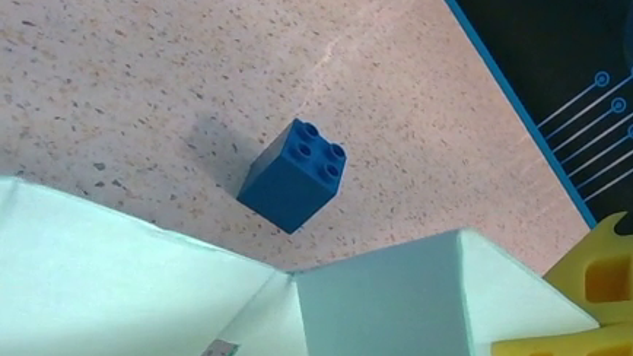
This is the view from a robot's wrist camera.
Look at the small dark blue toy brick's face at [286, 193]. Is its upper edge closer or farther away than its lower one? closer
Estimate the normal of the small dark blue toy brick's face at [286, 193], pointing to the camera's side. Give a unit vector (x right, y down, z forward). (-0.20, 0.60, -0.78)
